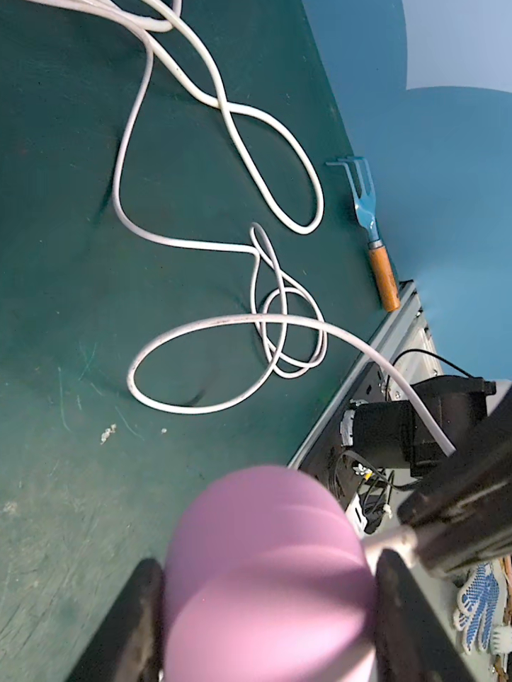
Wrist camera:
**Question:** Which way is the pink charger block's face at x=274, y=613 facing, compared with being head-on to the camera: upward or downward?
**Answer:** Downward

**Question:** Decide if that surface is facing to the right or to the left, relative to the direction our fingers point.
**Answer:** To the right

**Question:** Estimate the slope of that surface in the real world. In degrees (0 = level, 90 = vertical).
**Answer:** 47°

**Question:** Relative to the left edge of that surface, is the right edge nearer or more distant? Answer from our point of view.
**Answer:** More distant

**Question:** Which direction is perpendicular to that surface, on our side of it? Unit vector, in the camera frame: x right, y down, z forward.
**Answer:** (0.16, 0.29, -0.94)

